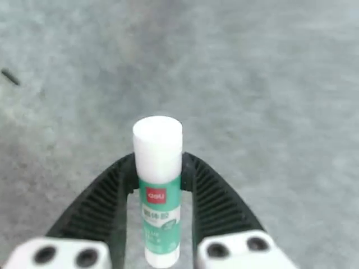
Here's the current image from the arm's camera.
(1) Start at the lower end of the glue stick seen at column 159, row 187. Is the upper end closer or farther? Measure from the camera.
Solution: Closer
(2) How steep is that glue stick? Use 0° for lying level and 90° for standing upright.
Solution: 4 degrees
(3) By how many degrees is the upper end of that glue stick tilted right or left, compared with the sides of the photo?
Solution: Left by 3 degrees
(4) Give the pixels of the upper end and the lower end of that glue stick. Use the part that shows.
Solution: column 156, row 116 and column 163, row 268
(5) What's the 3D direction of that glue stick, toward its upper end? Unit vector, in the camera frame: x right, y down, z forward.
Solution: [-0.01, -0.91, -0.41]
